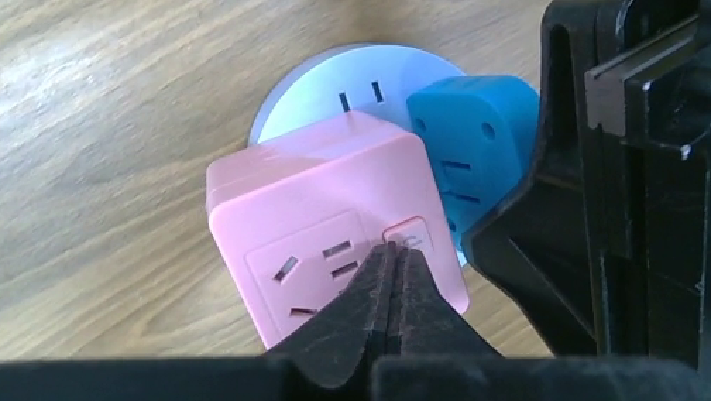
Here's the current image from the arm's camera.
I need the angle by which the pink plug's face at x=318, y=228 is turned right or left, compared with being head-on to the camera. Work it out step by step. Normal (right, down, forward): x=0.20, y=0.20, z=-0.96
Result: Right by 8°
